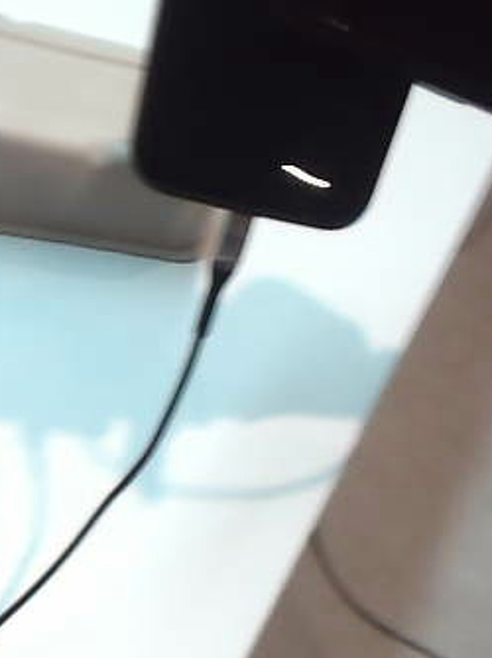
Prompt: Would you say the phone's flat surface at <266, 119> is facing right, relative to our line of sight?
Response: yes

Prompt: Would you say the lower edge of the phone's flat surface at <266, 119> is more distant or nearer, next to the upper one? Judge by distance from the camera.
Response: more distant

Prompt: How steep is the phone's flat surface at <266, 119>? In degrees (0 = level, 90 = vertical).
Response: 53 deg

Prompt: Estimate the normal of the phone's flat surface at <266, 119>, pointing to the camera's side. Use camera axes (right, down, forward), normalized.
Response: (0.26, 0.37, -0.89)

